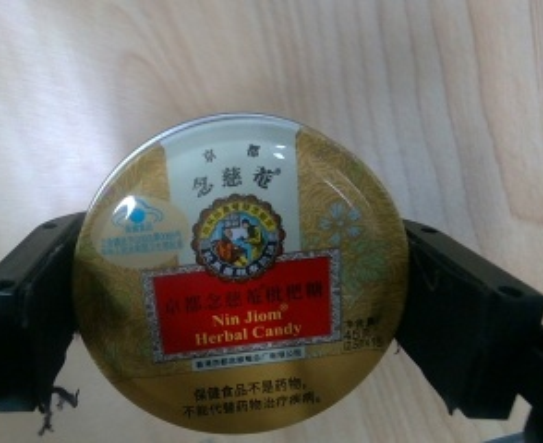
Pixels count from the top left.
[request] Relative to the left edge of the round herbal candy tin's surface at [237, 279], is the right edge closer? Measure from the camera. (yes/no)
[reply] no
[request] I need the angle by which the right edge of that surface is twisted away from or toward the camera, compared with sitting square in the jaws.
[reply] 2 deg away from the camera
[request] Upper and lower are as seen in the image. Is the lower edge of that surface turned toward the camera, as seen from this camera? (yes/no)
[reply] no
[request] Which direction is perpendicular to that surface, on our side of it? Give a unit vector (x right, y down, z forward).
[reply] [0.22, 0.22, -0.95]
